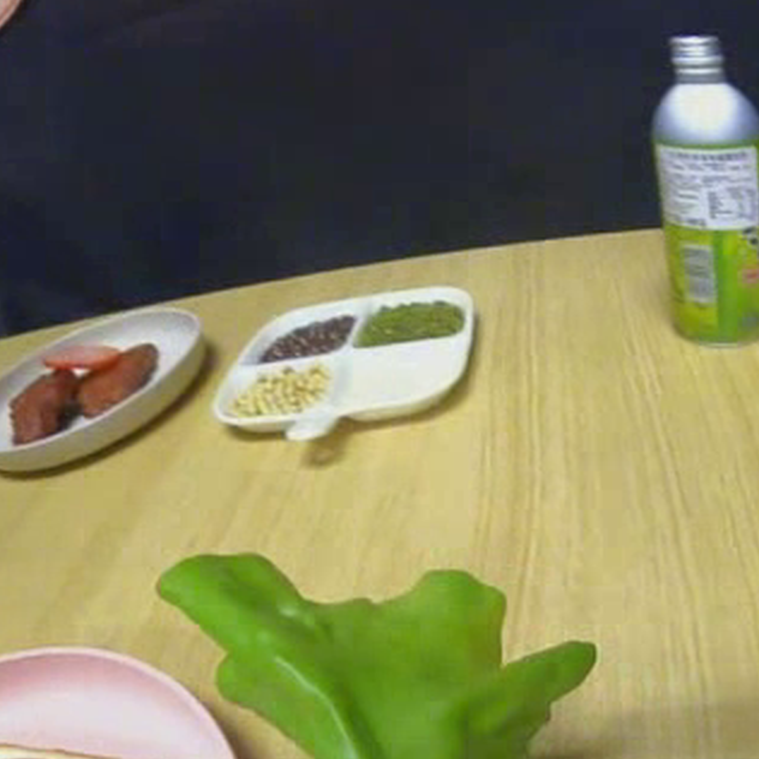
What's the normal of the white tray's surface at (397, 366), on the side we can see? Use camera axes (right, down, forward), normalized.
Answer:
(-0.29, -0.82, -0.50)
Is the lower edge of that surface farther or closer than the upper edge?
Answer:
closer
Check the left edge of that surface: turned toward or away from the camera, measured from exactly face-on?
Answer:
away
